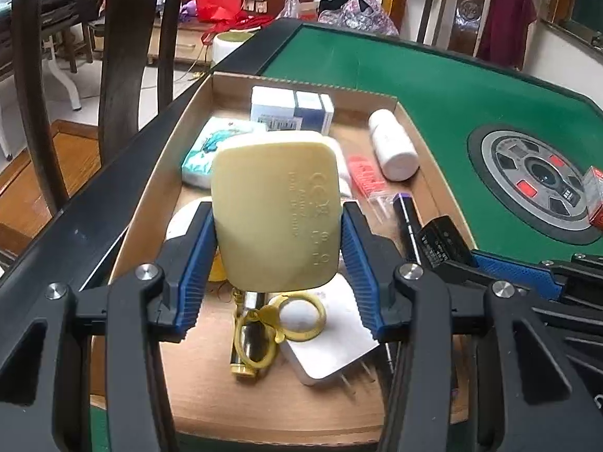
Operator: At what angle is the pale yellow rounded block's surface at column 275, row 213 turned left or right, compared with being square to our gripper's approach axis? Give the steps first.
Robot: Normal (right, down, forward): (0.09, 0.31, -0.95)
Fingers: (-0.08, -0.55, 0.83)
Result: 0 degrees.
